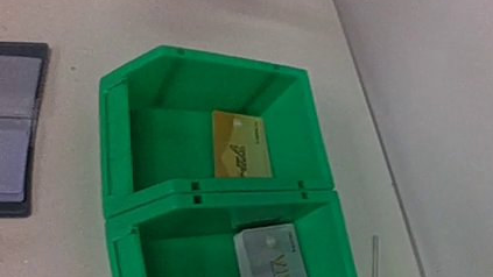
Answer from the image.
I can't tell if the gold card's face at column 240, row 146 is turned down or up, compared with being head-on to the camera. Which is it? up
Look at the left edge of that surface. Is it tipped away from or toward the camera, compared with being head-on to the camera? toward
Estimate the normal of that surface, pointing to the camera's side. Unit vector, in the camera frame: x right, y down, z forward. [0.42, -0.45, -0.79]
